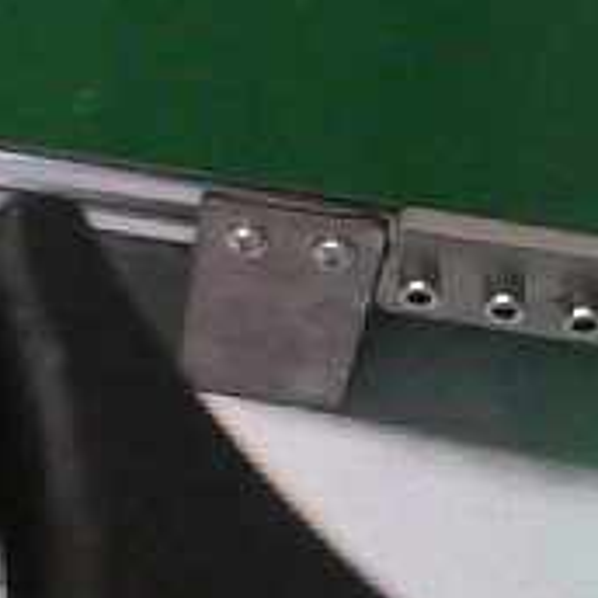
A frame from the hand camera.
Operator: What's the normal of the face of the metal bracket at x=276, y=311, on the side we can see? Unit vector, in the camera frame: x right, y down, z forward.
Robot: (-0.07, 0.86, -0.51)
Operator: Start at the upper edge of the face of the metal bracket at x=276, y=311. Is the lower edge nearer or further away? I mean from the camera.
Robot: Further away.
